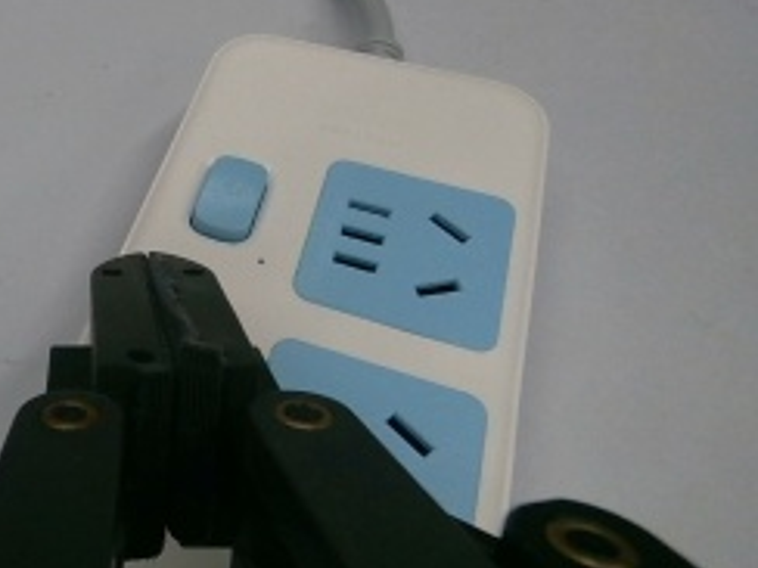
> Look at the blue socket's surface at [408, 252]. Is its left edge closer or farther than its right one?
Closer
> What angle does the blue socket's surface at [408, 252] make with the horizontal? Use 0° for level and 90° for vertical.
1 degree
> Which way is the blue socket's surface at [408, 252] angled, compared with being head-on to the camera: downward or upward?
Up
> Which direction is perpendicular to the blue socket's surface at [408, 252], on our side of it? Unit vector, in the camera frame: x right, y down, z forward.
[0.27, -0.54, -0.80]
